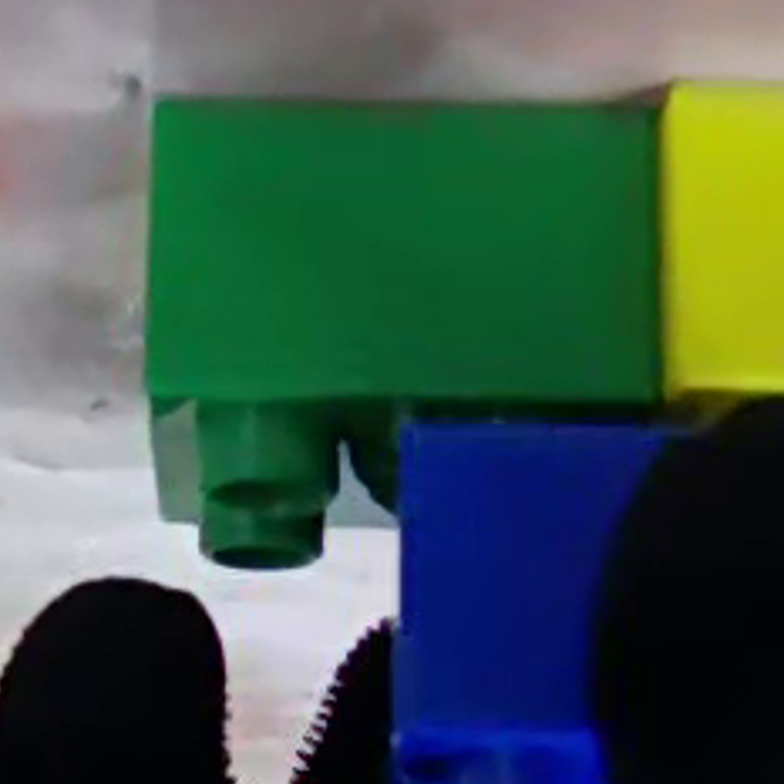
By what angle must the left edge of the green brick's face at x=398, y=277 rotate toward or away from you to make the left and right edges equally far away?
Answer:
Turn it away from me by 4°
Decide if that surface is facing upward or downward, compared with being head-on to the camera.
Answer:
Up
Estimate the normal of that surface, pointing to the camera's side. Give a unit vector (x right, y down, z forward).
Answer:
(0.06, -0.21, -0.98)
